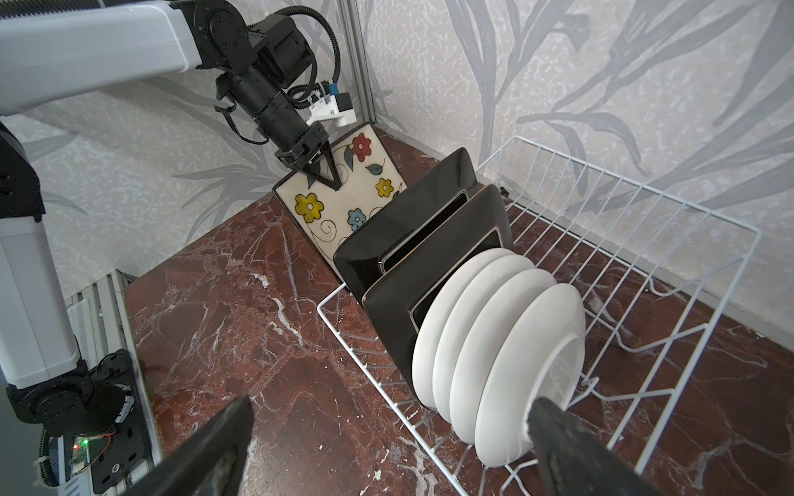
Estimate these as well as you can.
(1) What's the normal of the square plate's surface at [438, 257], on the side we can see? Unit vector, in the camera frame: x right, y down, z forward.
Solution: (0.38, -0.05, -0.92)
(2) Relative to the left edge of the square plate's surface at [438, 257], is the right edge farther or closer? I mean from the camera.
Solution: Farther.
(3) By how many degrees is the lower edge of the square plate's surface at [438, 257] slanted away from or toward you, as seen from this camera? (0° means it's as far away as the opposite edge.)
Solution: Toward by 1°.
